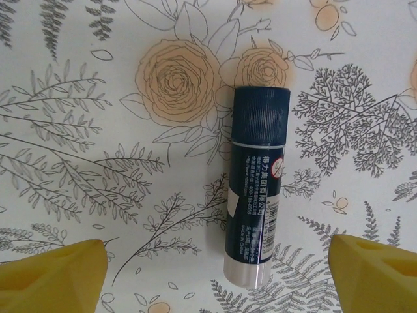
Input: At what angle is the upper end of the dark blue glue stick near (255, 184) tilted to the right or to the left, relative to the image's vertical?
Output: 6° right
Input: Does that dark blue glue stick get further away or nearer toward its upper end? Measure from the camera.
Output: nearer
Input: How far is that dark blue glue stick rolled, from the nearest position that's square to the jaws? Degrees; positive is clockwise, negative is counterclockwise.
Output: 5
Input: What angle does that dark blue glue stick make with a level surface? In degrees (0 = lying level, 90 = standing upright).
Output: 0°
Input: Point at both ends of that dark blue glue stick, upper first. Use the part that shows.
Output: (266, 87) and (243, 287)
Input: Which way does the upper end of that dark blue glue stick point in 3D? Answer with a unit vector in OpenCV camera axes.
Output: [0.06, -0.97, -0.22]
